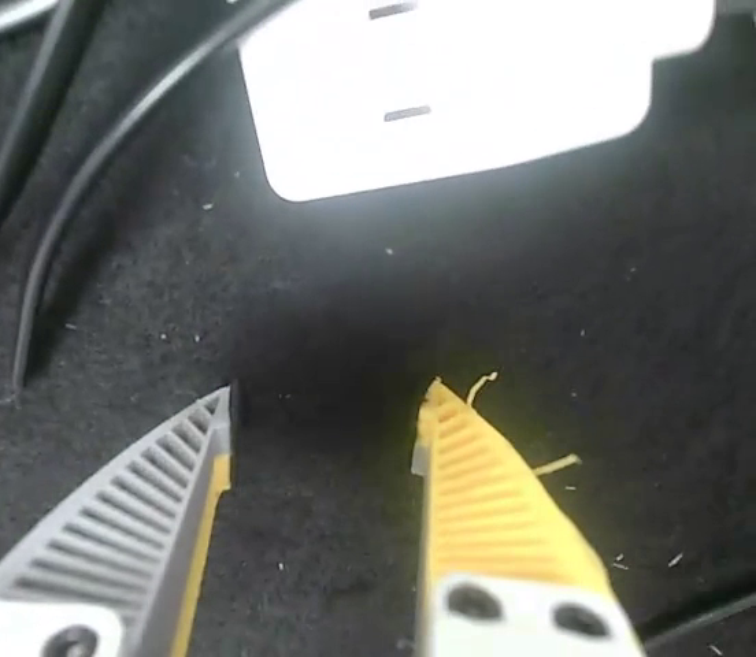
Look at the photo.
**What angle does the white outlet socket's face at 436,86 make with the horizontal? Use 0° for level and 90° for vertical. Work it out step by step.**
Normal (right, down, forward): (0.06, 0.43, -0.90)
Up: (0.14, 0.42, -0.90)
Result: 5°

